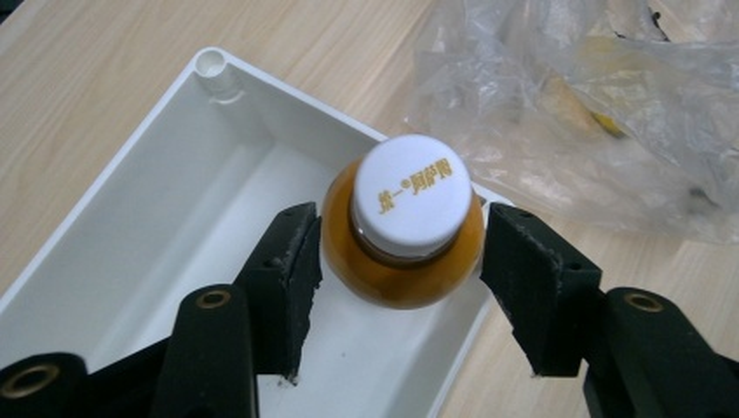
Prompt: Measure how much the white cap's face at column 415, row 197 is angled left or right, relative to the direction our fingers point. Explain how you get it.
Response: Normal (right, down, forward): x=-0.03, y=-0.26, z=-0.97
Fingers: x=0.00, y=-0.30, z=0.95
Result: Left by 2°

